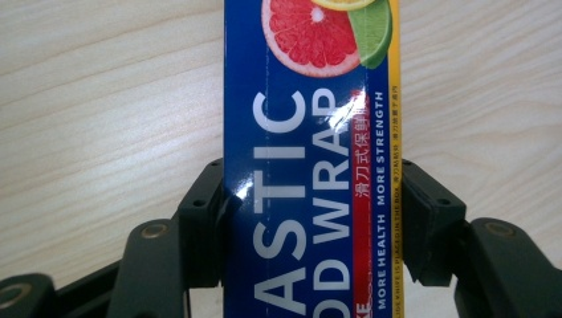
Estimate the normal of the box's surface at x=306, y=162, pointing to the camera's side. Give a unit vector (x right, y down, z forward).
(0.02, -0.07, -1.00)
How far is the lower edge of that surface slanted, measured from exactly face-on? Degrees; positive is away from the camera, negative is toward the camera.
-3
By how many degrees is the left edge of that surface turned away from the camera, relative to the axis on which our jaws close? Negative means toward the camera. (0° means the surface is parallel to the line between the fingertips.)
-1
